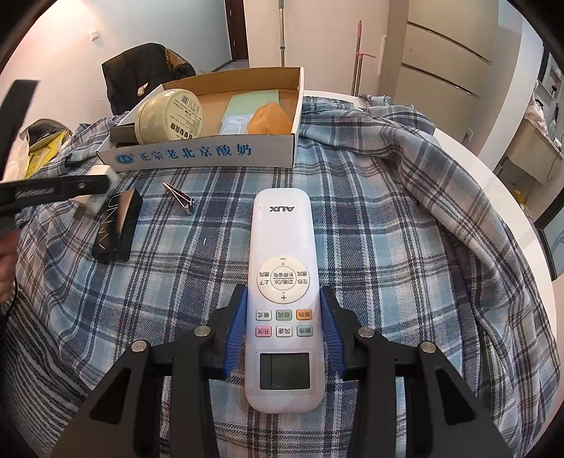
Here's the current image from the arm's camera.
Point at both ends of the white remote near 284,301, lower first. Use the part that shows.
286,413 and 282,188
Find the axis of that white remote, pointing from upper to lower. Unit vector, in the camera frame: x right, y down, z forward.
(0.01, 0.84, -0.54)
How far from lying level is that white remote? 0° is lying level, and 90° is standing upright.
1°
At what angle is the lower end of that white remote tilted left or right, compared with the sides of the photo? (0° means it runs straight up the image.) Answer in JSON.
{"direction": "right", "degrees": 1}
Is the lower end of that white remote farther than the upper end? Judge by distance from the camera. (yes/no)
no
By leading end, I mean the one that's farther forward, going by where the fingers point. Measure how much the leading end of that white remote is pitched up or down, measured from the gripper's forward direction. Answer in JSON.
{"direction": "up", "degrees": 44}
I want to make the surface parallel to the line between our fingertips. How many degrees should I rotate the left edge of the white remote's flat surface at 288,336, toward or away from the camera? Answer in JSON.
{"turn": "toward", "degrees": 3}
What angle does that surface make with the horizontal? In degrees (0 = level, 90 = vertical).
1°
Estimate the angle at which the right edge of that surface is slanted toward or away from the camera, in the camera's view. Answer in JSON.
{"direction": "none", "degrees": 0}
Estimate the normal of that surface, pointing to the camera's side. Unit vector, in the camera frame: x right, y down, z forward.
(-0.04, -0.55, -0.84)
